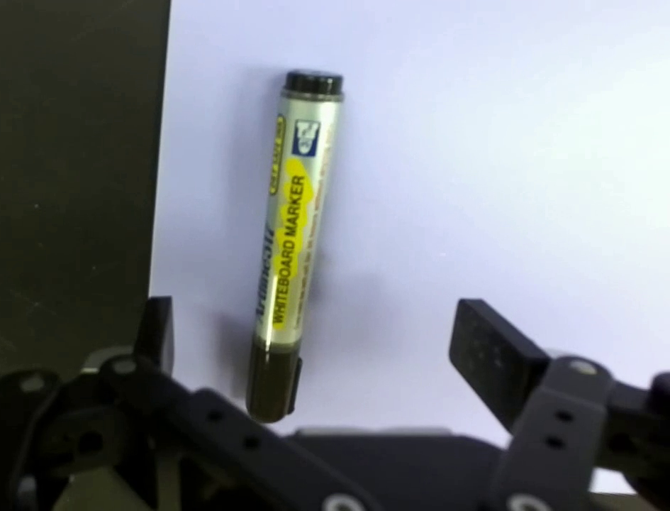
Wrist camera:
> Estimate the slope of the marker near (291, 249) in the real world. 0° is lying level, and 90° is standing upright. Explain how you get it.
Ends: lower (266, 422); upper (317, 71)
Axis, upper to lower (right, down, forward): (-0.16, 0.90, 0.40)
Up: (0.25, 0.42, -0.87)
Result: 0°
